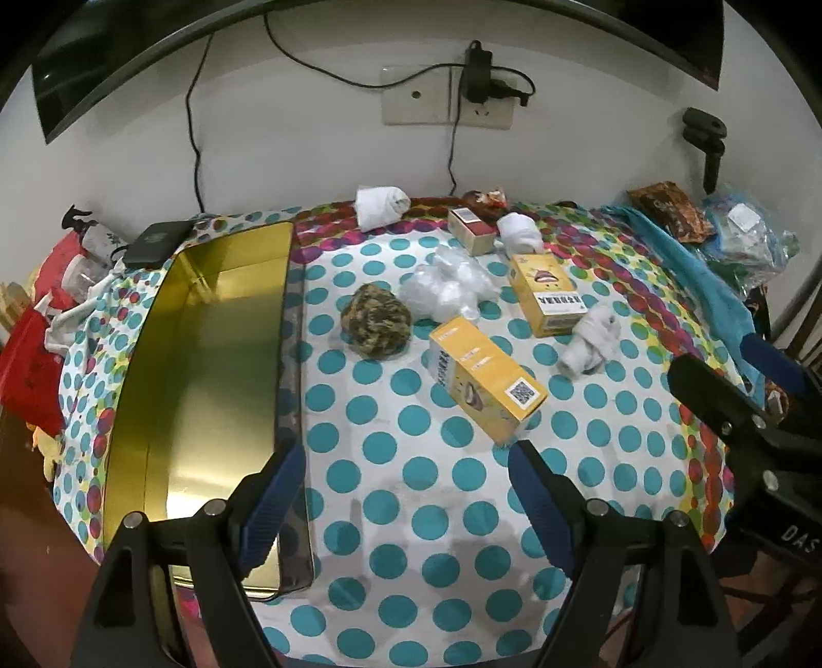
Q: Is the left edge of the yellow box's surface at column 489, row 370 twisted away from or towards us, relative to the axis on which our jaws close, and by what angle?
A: 3 degrees away.
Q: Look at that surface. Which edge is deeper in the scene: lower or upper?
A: Upper.
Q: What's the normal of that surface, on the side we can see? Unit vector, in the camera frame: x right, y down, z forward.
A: x=-0.03, y=-0.61, z=-0.79
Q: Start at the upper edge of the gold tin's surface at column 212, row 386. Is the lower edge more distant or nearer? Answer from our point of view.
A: Nearer.
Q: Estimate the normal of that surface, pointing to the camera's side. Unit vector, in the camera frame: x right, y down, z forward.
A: x=0.01, y=-0.62, z=-0.79
